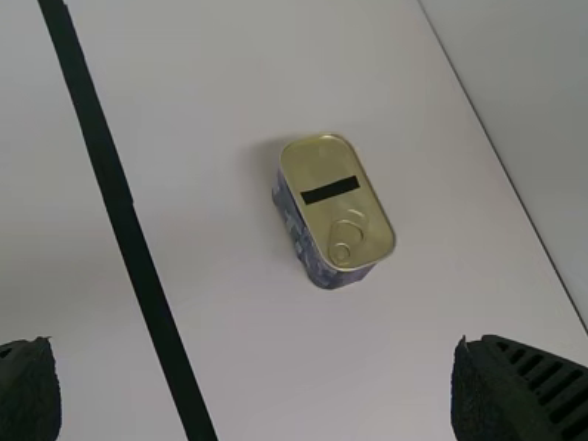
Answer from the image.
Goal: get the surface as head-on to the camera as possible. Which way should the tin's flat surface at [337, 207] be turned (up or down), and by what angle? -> Turn it down by 27°.
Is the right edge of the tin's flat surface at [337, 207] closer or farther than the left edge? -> Farther.
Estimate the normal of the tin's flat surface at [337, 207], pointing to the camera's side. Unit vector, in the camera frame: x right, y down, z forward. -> (0.17, -0.42, -0.89)
